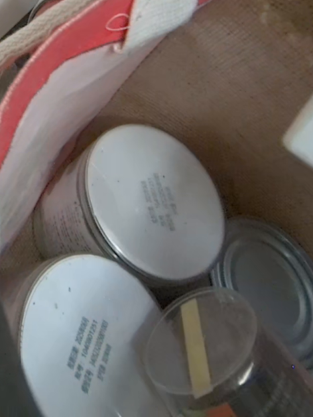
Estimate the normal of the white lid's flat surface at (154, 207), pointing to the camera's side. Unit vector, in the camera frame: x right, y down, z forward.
x=0.53, y=-0.17, z=-0.83

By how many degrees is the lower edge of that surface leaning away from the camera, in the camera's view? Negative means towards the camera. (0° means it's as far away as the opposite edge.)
-11

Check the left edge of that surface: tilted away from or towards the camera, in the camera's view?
Towards

